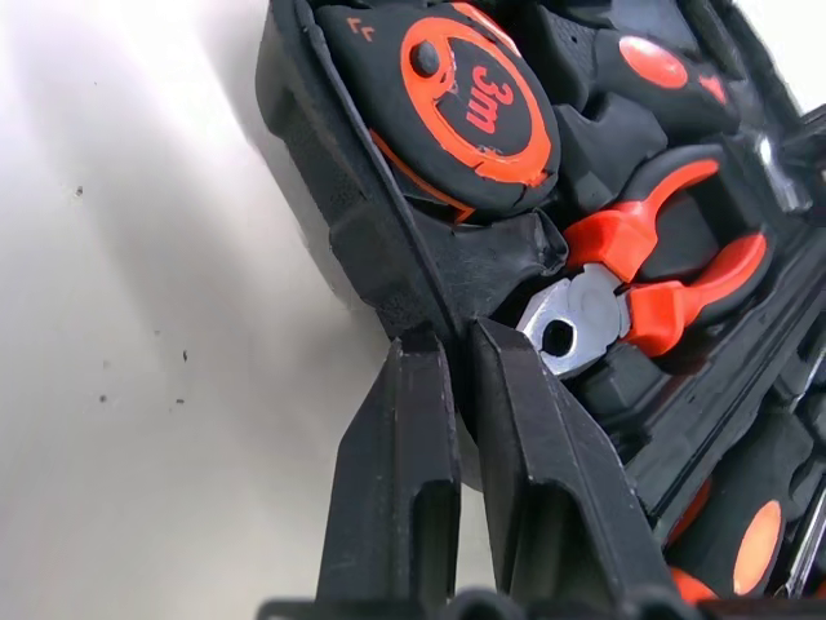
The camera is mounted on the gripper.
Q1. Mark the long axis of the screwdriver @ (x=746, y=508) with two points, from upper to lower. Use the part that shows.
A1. (x=794, y=412) and (x=698, y=605)

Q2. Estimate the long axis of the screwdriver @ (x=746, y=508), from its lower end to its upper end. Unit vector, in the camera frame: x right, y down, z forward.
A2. (0.67, -0.61, 0.43)

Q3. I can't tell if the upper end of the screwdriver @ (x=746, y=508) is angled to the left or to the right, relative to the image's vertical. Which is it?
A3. Right.

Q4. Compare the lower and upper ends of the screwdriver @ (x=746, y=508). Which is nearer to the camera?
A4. Lower.

